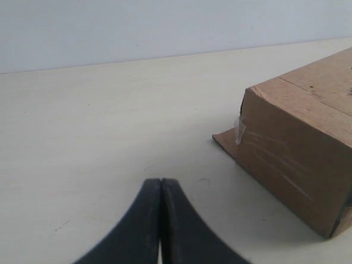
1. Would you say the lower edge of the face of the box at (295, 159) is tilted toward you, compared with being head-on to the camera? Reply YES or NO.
NO
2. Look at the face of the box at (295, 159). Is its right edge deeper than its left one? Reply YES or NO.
NO
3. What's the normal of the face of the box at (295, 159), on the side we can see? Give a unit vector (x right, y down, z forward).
(-0.86, 0.31, -0.40)
